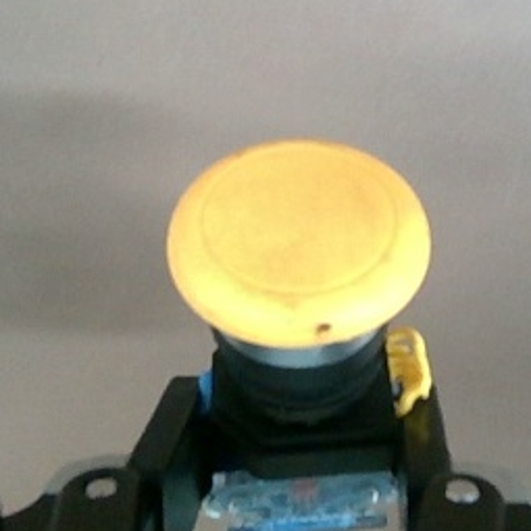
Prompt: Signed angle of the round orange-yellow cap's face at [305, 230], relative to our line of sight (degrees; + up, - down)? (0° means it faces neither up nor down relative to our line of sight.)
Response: 34

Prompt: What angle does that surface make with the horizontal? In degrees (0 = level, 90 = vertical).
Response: 52 deg

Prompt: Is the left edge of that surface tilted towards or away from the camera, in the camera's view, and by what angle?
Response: away by 1 deg

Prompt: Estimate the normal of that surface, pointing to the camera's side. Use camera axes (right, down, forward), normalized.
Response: [-0.05, -0.53, -0.85]

